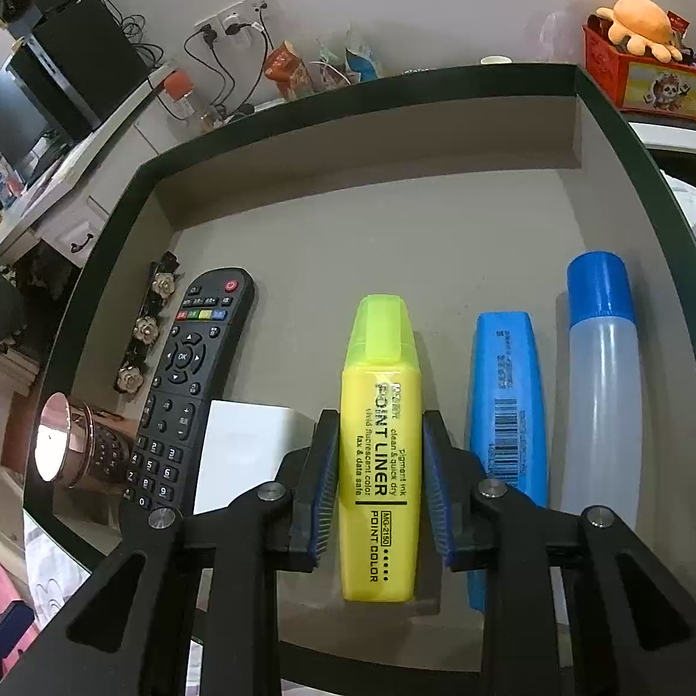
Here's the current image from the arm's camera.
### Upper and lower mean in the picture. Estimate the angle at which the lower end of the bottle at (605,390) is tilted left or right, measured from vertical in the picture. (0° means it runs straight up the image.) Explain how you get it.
Ends: lower (597,529); upper (592,252)
Result: right by 1 degree

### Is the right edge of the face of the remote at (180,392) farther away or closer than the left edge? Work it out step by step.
Normal (right, down, forward): x=-0.34, y=-0.42, z=-0.84
Result: closer

